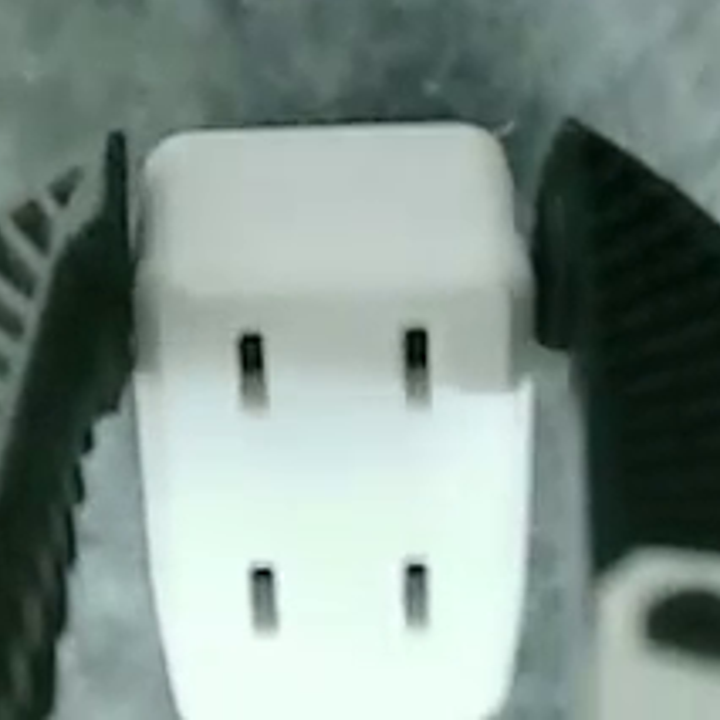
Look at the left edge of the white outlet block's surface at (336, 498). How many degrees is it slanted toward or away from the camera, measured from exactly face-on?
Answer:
1 degree away from the camera
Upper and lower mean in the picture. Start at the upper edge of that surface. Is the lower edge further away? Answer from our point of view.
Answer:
yes
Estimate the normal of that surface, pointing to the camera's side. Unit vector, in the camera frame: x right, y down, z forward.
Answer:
x=0.00, y=0.58, z=-0.81
